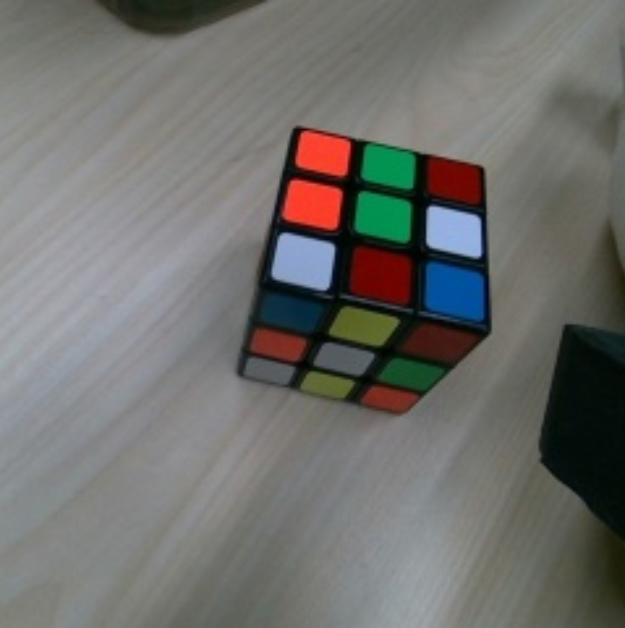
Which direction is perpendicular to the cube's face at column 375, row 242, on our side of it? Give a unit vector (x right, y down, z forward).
x=0.20, y=-0.48, z=-0.86
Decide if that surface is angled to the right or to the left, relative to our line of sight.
Right
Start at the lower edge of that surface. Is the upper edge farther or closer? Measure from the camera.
Farther
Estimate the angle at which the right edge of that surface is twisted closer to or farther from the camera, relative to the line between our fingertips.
3° farther
